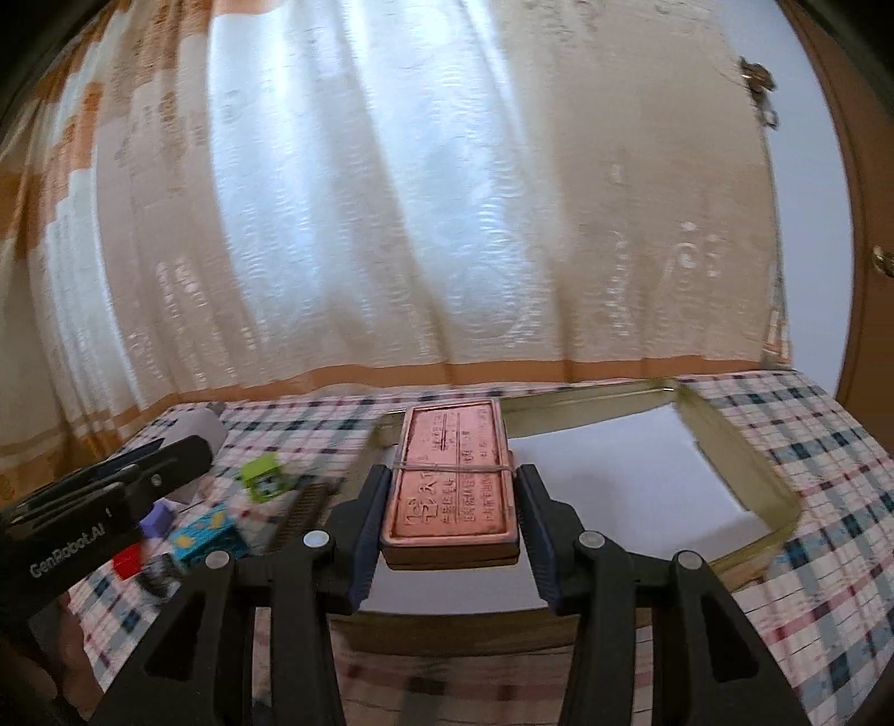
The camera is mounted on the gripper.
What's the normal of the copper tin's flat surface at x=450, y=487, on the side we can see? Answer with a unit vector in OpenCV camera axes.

[-0.10, -0.89, -0.45]

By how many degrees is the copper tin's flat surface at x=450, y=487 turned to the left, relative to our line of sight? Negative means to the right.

7

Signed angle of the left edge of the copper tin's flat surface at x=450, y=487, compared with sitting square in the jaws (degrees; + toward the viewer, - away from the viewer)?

-6

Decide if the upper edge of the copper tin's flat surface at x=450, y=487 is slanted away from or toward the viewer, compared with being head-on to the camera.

away

